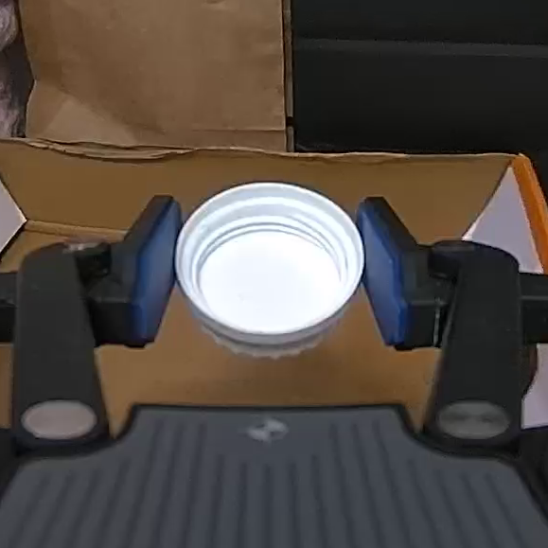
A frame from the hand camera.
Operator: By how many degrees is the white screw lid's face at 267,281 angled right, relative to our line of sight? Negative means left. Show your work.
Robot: Normal (right, down, forward): [0.01, -0.48, -0.88]
Result: 0
